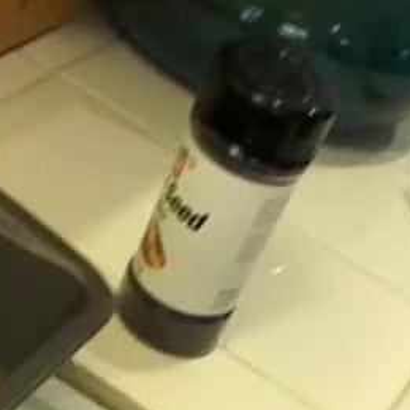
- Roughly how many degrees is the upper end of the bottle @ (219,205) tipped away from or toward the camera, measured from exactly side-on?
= Toward by 29°.
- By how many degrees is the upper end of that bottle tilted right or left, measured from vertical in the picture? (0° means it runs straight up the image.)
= Right by 25°.
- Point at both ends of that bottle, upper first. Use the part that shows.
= (291,52) and (152,347)
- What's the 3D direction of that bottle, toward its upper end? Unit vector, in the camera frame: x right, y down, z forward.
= x=0.37, y=-0.80, z=-0.48
